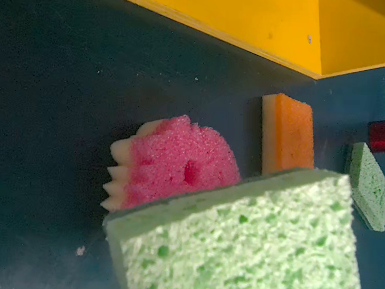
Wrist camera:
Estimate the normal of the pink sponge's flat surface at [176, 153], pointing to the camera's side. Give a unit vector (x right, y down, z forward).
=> [0.73, -0.05, -0.68]
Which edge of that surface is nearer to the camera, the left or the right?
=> Left
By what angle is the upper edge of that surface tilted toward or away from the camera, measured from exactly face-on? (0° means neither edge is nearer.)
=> Away by 2°
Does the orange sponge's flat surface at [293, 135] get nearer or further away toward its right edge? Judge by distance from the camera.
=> Further away
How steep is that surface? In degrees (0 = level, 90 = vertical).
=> 1°
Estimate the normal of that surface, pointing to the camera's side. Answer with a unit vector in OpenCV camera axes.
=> [0.73, -0.04, -0.69]
